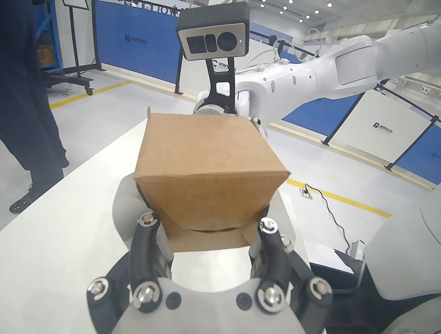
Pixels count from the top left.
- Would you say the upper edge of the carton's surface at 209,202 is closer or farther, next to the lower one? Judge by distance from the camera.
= Closer
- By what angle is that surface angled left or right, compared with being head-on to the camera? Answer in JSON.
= {"direction": "right", "degrees": 9}
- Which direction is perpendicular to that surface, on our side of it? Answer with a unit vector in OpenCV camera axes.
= x=0.16, y=0.60, z=-0.79
